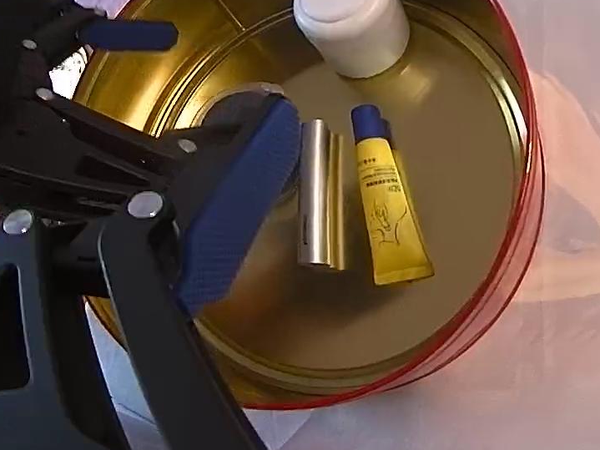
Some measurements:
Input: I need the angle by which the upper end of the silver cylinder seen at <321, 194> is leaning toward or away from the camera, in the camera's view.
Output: 17 deg away from the camera.
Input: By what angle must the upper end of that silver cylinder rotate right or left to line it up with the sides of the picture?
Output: Turn it 1 deg right.
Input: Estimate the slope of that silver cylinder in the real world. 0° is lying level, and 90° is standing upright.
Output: 1 deg.
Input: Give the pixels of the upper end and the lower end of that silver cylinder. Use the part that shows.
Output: <321, 119> and <323, 269>
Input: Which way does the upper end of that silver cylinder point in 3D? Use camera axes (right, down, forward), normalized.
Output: [0.03, -0.97, 0.23]
